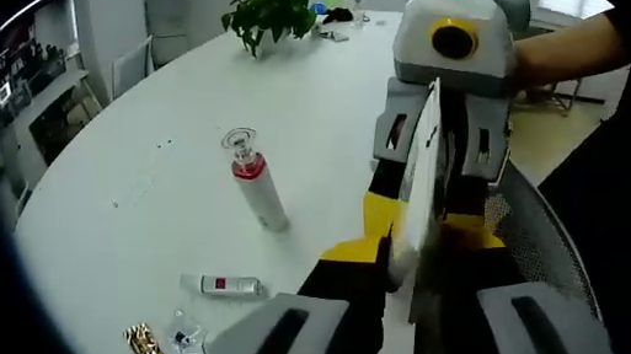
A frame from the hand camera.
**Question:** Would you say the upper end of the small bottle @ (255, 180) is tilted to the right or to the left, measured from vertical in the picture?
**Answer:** left

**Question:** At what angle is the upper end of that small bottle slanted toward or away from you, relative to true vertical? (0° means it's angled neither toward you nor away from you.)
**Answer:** away by 5 degrees

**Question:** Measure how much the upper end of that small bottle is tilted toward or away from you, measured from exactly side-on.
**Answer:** toward by 39 degrees

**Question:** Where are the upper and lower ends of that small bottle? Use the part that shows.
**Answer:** (235, 128) and (279, 231)

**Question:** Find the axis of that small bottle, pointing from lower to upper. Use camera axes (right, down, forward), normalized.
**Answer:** [-0.18, -0.74, -0.65]

